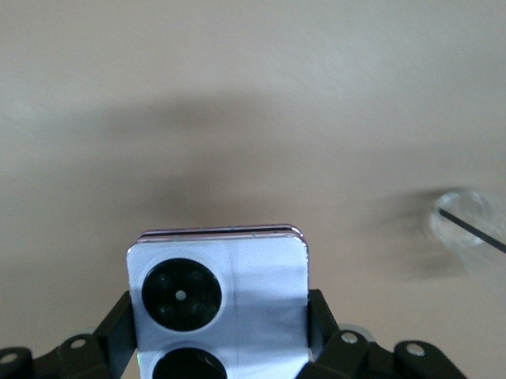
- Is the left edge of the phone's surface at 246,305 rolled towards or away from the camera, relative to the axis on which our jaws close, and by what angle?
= towards the camera by 4°
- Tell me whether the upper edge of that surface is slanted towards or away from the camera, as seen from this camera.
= towards the camera
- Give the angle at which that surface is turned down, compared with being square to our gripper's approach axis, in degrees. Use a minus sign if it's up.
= 1
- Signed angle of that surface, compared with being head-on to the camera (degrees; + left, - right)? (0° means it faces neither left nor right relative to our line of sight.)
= -5
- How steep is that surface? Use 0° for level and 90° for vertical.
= 10°
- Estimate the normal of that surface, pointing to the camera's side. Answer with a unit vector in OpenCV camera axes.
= [0.10, 0.15, -0.98]
